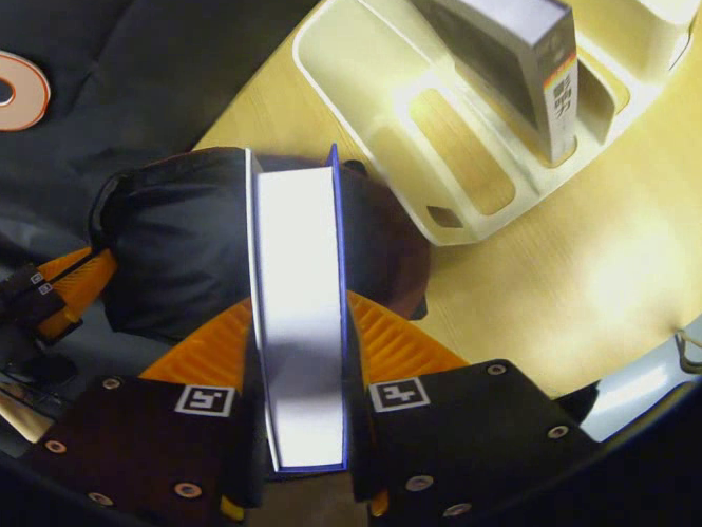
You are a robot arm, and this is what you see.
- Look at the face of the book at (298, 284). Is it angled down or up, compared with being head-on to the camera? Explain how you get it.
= Normal (right, down, forward): [0.11, 0.11, -0.99]
Result: down
